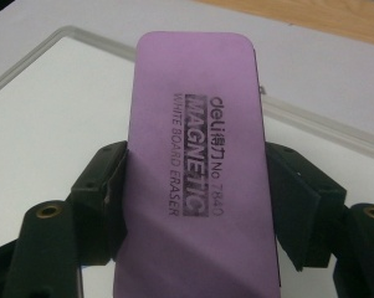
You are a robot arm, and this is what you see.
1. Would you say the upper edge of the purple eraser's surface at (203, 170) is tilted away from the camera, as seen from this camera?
Yes.
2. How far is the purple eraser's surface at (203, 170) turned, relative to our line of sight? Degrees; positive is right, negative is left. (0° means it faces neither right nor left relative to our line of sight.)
4
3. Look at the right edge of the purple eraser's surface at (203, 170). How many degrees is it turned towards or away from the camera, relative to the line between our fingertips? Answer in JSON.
{"direction": "towards", "degrees": 4}
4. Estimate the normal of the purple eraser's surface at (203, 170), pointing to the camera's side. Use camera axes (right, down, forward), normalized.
x=0.02, y=-0.31, z=-0.95
